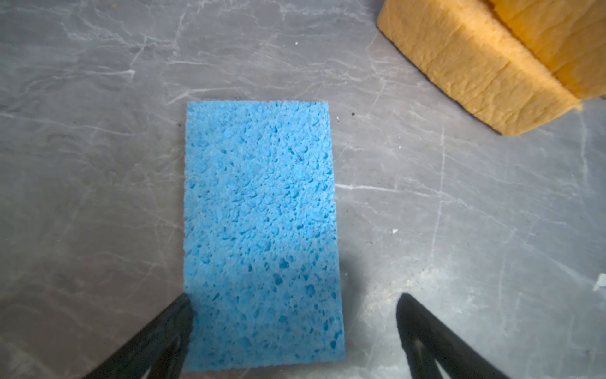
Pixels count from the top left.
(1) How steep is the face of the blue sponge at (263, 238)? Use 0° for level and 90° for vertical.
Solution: 1 deg
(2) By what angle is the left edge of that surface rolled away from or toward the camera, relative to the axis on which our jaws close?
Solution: toward by 3 deg
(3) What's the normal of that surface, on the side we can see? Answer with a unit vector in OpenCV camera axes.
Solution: x=0.09, y=-0.13, z=-0.99
